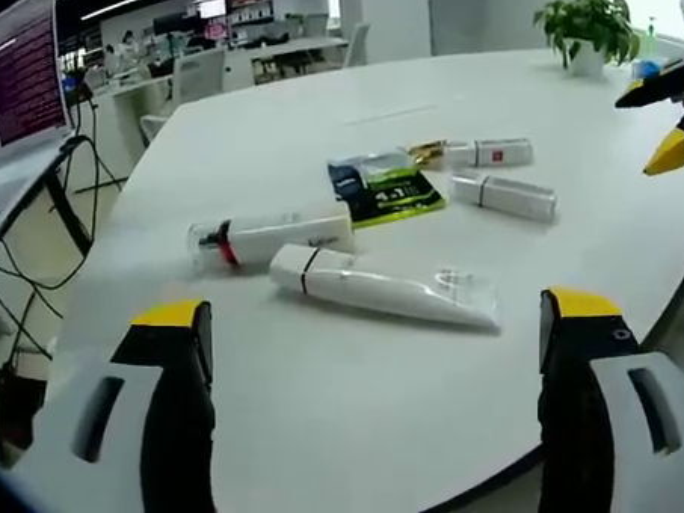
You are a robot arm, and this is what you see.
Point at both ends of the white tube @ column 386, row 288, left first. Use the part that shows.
column 272, row 258 and column 502, row 306
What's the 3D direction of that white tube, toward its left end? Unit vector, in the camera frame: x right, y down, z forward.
[-0.94, -0.22, 0.27]
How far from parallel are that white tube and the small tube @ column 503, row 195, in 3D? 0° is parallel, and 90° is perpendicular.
21 degrees
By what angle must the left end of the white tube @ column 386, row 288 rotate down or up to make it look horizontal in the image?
turn it 12 degrees down
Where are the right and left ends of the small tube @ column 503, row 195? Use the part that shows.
column 556, row 208 and column 450, row 183
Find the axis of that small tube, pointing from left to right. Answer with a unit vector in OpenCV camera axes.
[0.75, 0.36, -0.55]
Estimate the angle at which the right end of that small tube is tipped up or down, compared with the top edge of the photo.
13 degrees down
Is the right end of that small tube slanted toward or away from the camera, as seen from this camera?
toward
